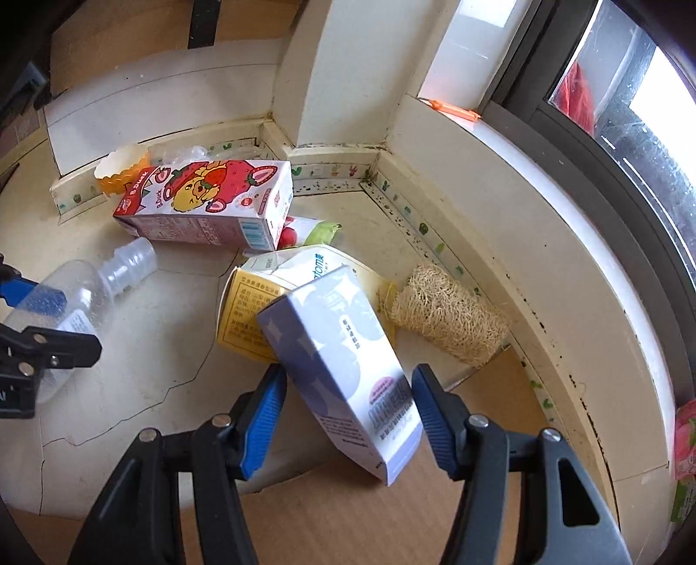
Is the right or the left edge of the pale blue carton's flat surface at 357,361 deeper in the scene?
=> The right edge
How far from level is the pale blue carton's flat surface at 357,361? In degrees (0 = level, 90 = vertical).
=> 25°
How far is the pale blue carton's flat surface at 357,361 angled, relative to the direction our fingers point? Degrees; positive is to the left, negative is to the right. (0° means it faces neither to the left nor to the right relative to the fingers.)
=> -37
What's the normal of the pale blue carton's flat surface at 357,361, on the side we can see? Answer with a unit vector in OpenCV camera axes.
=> (0.55, -0.26, -0.79)
